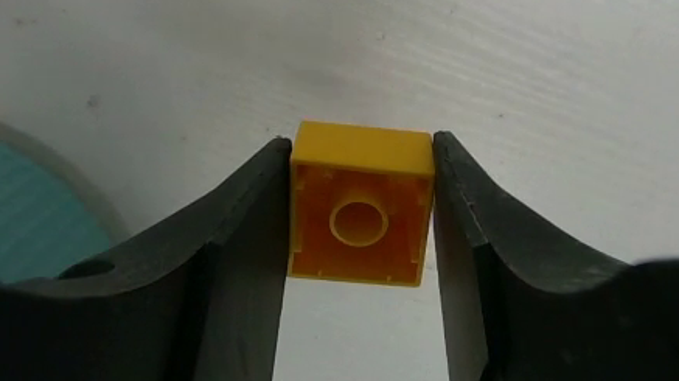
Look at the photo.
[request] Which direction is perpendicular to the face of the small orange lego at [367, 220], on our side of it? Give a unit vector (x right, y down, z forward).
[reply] (-0.11, 0.55, -0.83)
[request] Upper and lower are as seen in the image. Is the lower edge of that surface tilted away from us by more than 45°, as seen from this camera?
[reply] nope
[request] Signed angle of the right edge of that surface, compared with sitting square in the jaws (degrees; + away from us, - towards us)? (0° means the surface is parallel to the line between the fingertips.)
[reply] -2
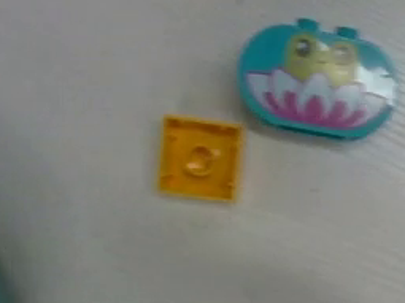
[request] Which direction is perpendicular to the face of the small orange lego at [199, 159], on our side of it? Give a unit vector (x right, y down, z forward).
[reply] (-0.20, -0.05, -0.98)
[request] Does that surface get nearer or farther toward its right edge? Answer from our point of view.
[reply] nearer
